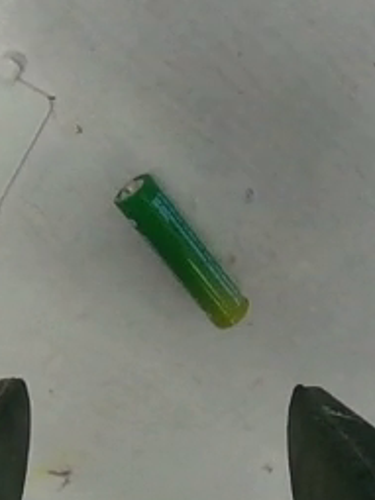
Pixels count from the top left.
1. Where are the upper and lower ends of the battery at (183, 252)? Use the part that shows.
(127, 183) and (239, 322)
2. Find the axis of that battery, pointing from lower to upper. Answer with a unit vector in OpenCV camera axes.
x=-0.58, y=-0.73, z=-0.37
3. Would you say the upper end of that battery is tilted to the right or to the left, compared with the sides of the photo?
Left.
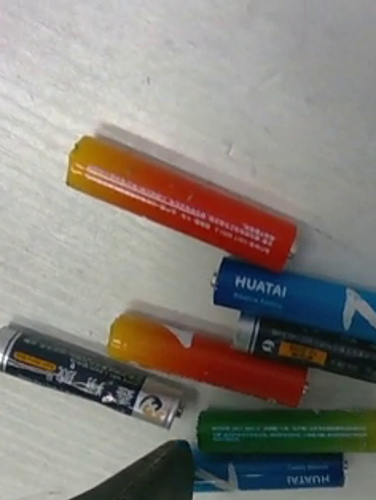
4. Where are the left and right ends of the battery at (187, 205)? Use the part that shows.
(69, 155) and (293, 250)
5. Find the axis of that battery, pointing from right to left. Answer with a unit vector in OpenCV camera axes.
x=-0.93, y=-0.37, z=0.04
